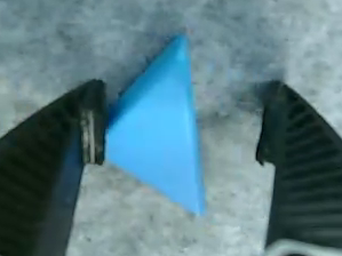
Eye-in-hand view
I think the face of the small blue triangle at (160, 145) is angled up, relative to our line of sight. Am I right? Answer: Nope
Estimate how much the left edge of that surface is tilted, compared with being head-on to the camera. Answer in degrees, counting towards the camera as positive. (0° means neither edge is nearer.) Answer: -3
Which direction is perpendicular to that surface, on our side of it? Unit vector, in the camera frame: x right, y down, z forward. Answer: [-0.02, 0.66, -0.75]
